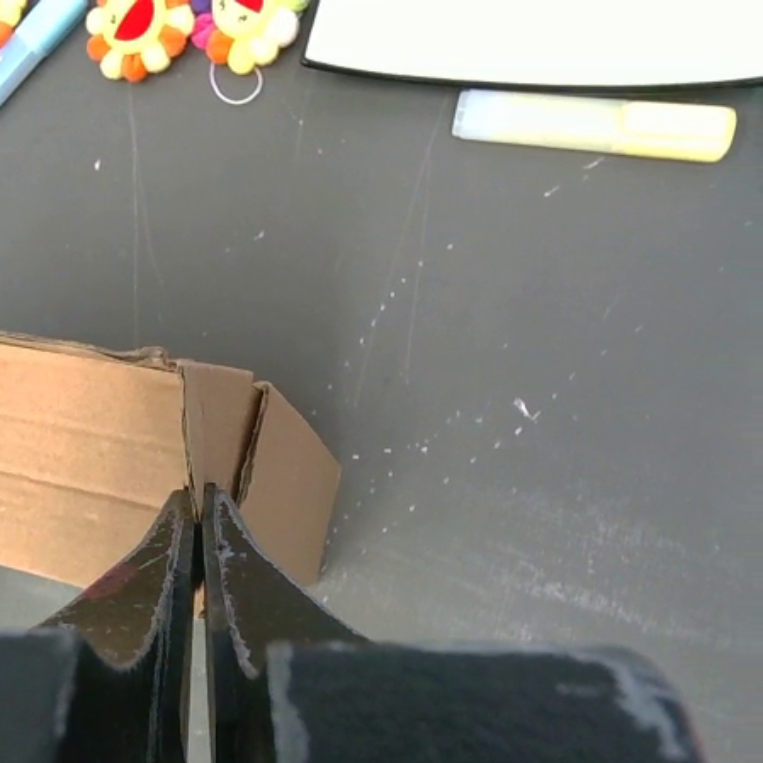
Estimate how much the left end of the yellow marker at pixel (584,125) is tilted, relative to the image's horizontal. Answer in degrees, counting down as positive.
-6

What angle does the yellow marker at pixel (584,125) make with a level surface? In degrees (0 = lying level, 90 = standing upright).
3 degrees

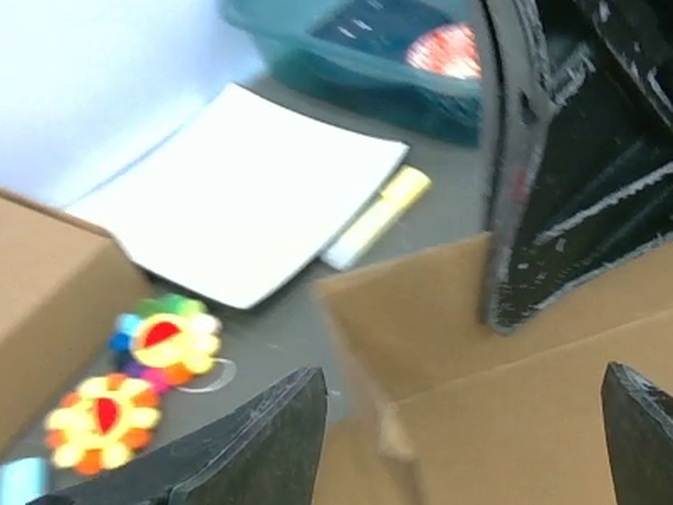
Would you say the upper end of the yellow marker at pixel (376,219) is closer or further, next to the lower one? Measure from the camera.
further

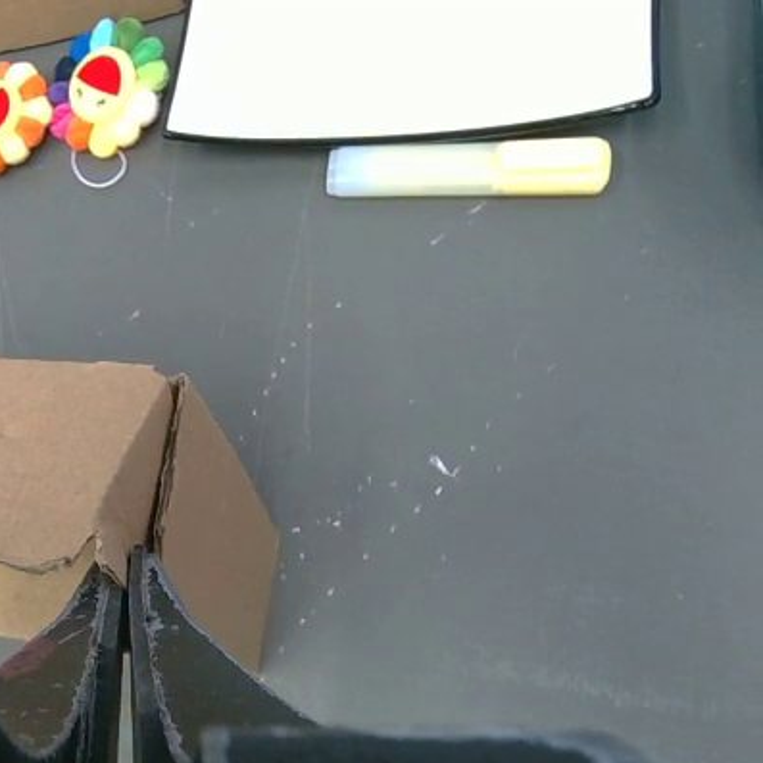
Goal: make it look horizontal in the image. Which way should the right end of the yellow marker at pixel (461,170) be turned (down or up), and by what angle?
turn it down by 2 degrees

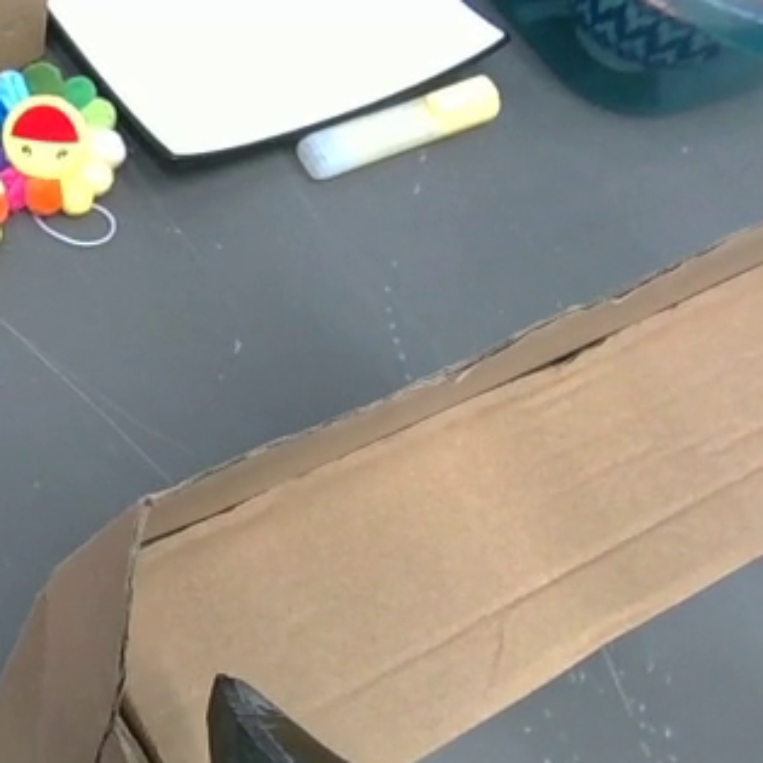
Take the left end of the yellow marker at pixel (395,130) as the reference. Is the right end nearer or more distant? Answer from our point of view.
more distant

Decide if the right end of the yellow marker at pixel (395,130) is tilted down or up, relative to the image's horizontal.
up

